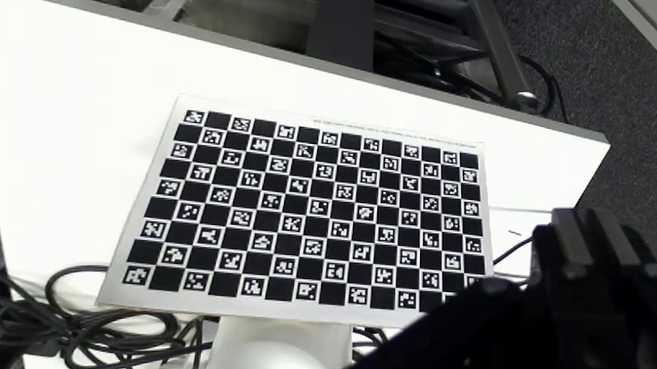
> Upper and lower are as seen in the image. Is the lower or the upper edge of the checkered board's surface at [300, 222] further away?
Upper.
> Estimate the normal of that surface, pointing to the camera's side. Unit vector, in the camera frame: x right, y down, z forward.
x=0.09, y=-0.59, z=-0.80
